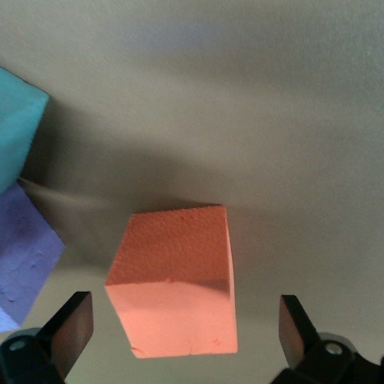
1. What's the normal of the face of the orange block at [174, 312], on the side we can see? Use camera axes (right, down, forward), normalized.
(-0.07, 0.53, -0.85)
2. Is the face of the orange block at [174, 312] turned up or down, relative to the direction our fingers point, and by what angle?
down by 27 degrees
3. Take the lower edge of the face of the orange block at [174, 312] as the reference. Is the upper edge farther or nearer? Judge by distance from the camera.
nearer
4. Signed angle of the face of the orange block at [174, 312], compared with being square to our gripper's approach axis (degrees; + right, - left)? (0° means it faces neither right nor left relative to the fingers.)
-2
